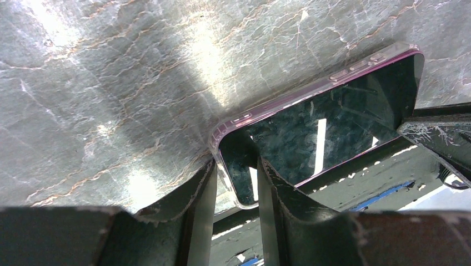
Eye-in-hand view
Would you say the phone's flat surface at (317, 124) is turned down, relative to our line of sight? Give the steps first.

Normal (right, down, forward): (0.35, 0.51, -0.79)
Result: yes

